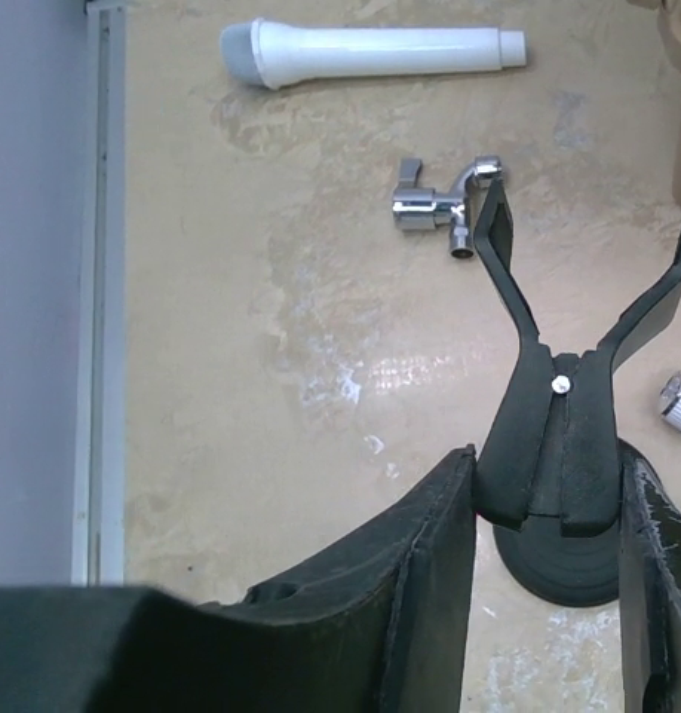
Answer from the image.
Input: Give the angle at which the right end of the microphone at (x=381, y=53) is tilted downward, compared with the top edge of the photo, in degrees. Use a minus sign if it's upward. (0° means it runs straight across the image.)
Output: -1
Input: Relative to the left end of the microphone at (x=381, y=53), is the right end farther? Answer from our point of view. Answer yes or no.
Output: No
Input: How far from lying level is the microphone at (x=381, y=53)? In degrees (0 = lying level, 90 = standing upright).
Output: 4°
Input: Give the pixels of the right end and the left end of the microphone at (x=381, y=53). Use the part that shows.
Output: (x=525, y=50) and (x=222, y=57)
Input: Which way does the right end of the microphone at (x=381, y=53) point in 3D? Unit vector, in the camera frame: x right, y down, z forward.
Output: (0.96, -0.06, -0.28)
